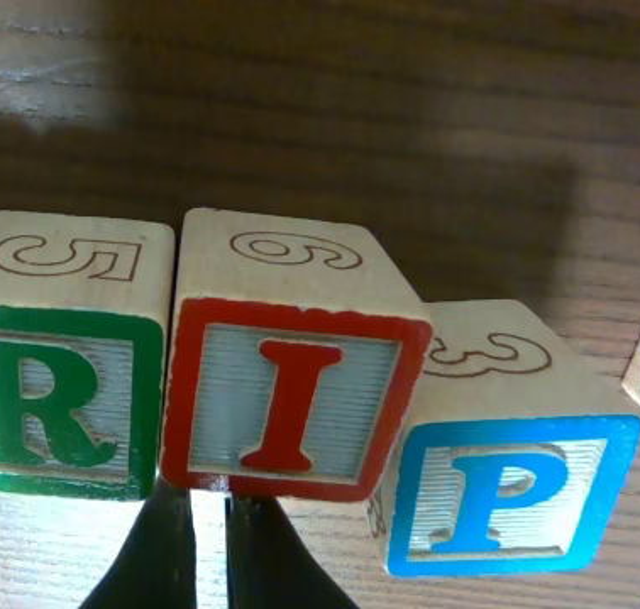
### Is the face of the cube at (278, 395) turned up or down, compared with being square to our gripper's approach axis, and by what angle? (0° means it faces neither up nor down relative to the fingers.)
1 deg down

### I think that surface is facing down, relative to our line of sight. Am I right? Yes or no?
Yes

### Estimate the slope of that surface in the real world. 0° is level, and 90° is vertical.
2 deg

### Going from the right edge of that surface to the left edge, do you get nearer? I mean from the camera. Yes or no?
Yes

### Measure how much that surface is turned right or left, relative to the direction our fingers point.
0 deg

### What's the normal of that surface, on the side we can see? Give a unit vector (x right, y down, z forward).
x=0.19, y=0.44, z=-0.88

